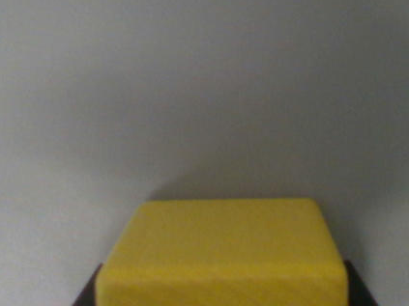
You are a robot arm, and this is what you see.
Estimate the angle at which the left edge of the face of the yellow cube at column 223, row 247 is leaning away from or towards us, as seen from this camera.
3° away.
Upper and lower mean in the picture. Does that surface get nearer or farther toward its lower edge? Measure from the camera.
Nearer.
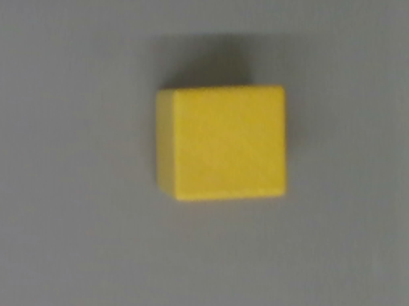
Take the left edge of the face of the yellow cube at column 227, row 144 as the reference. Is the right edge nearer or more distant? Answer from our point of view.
More distant.
